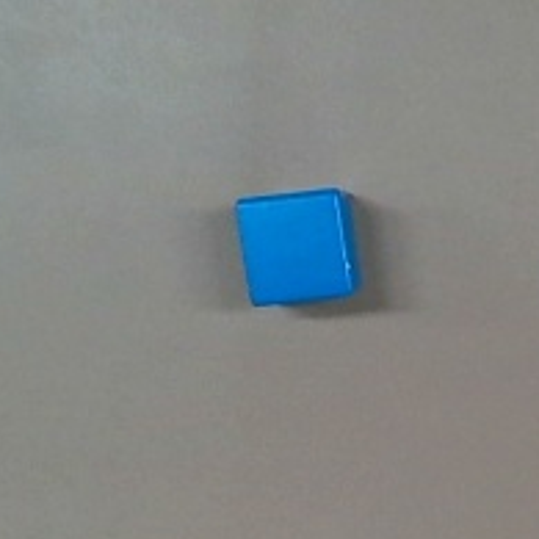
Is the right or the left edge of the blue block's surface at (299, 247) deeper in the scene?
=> left
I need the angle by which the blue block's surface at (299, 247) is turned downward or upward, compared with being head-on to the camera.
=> down by 1°
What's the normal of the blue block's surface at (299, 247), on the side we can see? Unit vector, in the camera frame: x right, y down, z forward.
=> [-0.22, 0.04, -0.98]
